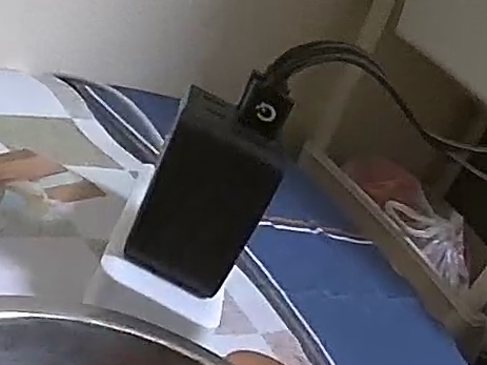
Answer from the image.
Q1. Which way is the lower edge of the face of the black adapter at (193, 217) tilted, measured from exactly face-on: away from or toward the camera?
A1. away

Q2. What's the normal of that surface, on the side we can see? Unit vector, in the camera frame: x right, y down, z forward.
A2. [-0.01, 0.40, -0.91]

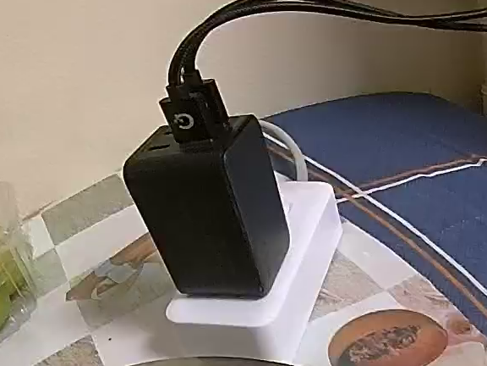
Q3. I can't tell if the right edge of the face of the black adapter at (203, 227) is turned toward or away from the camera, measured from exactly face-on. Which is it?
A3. toward

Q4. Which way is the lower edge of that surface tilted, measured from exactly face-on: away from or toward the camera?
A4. away

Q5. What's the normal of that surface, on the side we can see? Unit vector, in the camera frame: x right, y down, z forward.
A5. [-0.25, 0.50, -0.83]

